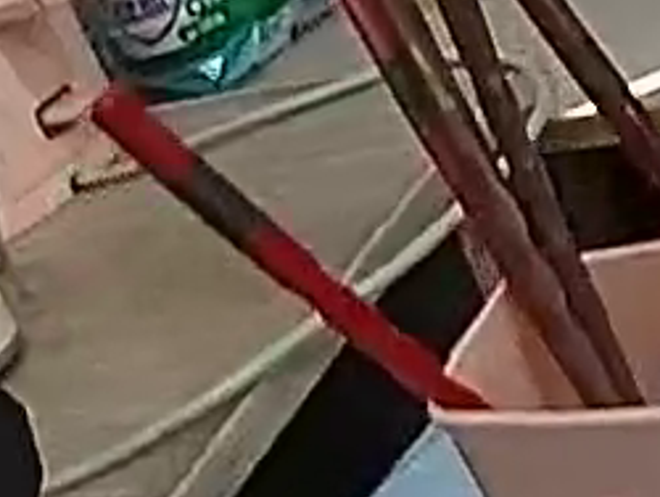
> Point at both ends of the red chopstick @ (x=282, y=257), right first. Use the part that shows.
(x=473, y=417) and (x=97, y=92)
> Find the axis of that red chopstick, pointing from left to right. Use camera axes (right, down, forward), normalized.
[0.71, 0.59, 0.38]
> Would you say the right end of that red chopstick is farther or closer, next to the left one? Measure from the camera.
Farther.
